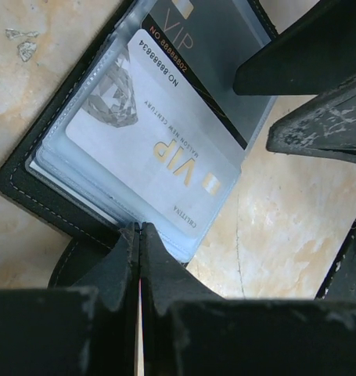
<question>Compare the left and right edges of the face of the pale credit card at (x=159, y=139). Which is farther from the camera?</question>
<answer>the right edge</answer>
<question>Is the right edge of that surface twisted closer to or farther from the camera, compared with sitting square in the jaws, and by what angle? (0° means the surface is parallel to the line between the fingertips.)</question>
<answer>32° farther from the camera</answer>
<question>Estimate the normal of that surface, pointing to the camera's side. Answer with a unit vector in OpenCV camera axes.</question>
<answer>(0.62, 0.13, -0.77)</answer>
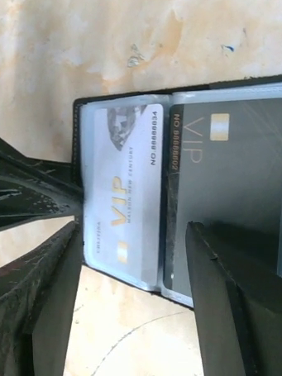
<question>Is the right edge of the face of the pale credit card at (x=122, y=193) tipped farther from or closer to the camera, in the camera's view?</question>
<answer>closer to the camera</answer>
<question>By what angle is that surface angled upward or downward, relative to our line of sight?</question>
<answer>5° downward</answer>
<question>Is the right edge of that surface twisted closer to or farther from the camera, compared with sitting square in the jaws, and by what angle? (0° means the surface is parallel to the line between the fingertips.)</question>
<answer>45° closer to the camera</answer>
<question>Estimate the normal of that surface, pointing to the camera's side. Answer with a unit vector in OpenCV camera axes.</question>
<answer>(-0.71, 0.05, -0.70)</answer>
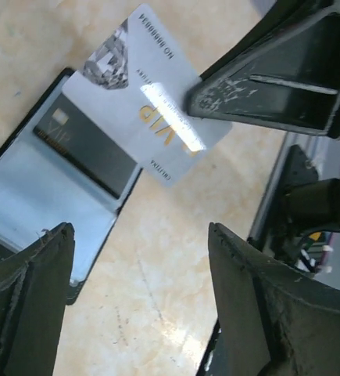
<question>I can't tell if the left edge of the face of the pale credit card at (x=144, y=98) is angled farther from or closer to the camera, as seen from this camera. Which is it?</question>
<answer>closer to the camera</answer>
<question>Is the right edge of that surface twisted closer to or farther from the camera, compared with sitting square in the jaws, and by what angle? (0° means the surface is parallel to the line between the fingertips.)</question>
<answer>19° farther from the camera</answer>
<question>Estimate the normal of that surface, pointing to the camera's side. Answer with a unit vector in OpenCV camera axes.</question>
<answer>(0.39, 0.47, -0.79)</answer>
